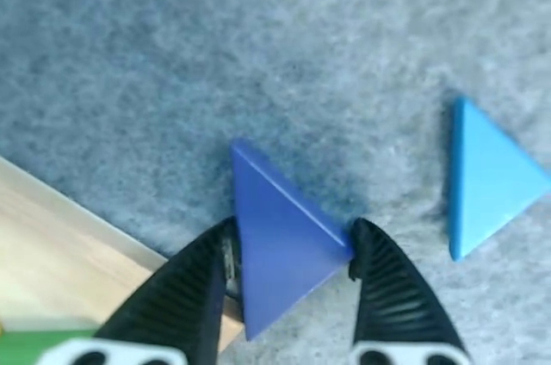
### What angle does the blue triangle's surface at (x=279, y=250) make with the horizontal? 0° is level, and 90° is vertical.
7°

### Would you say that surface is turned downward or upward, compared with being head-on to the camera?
Down

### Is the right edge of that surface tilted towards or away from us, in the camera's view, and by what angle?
Towards by 10°

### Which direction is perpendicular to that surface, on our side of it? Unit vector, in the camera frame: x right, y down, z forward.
x=-0.16, y=0.37, z=-0.92

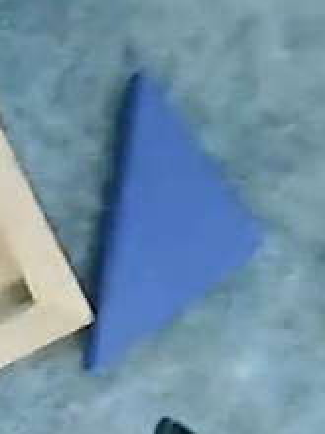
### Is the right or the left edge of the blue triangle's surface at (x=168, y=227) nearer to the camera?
Left

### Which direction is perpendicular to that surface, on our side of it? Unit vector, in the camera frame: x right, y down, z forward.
x=0.27, y=0.08, z=-0.96

